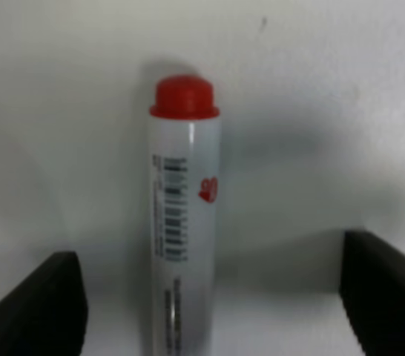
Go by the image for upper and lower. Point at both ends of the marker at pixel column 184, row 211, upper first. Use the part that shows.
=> column 189, row 75 and column 179, row 355
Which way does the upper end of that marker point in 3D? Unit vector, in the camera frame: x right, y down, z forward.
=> (0.04, -0.94, -0.34)
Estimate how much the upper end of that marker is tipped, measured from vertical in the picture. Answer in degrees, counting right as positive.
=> 2
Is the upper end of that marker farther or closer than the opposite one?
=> closer
